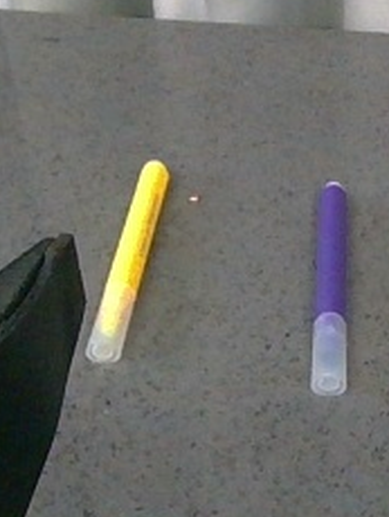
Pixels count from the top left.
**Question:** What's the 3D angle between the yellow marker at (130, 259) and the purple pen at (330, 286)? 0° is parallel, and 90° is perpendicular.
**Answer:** 3°

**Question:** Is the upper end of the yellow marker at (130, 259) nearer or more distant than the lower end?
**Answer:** More distant

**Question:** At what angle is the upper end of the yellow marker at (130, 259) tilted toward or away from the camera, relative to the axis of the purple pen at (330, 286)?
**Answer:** 3° toward

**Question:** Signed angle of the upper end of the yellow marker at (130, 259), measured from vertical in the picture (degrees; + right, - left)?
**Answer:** 16

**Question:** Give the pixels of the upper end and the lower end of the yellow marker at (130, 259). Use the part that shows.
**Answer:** (158, 161) and (100, 363)

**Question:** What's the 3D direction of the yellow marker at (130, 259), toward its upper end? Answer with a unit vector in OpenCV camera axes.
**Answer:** (0.14, -0.72, 0.68)

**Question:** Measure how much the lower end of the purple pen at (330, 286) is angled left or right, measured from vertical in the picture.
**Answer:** 1° left

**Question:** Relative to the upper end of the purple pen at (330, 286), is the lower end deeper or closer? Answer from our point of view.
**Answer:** Closer

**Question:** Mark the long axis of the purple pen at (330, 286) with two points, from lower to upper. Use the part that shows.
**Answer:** (328, 394) and (332, 183)

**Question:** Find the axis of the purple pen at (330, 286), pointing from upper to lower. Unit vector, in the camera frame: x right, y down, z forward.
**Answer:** (-0.13, 0.69, -0.71)

